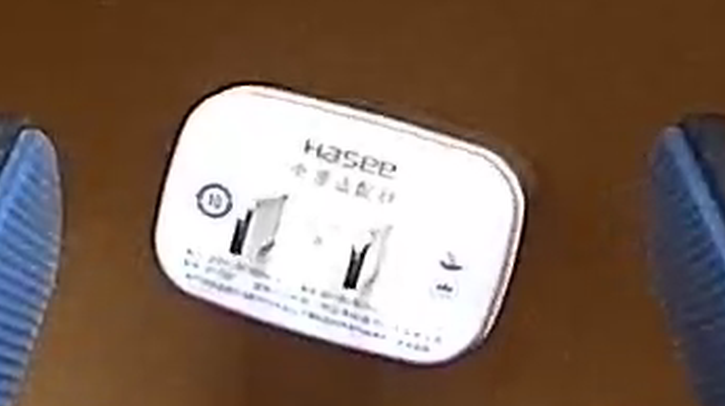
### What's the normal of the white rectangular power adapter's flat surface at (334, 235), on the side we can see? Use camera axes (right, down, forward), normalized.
x=-0.17, y=0.08, z=-0.98

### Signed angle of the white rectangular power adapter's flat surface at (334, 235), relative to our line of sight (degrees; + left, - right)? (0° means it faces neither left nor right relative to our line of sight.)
11

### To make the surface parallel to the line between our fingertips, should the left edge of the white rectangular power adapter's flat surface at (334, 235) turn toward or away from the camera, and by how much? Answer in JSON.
{"turn": "toward", "degrees": 10}

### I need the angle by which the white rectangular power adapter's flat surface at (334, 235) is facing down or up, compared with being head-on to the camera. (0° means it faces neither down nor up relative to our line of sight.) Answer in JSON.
{"direction": "down", "degrees": 6}

